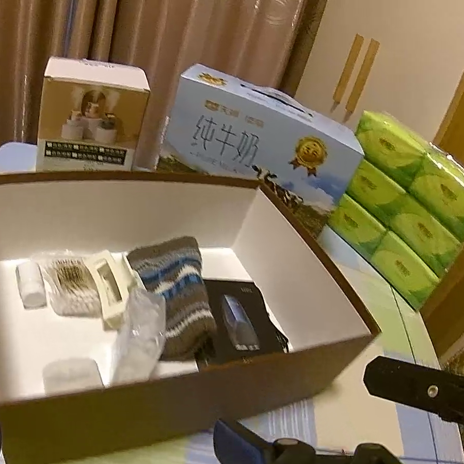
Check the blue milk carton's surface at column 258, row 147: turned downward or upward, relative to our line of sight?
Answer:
Down.
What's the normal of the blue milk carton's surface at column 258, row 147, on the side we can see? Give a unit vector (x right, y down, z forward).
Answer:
(-0.12, 0.50, -0.86)
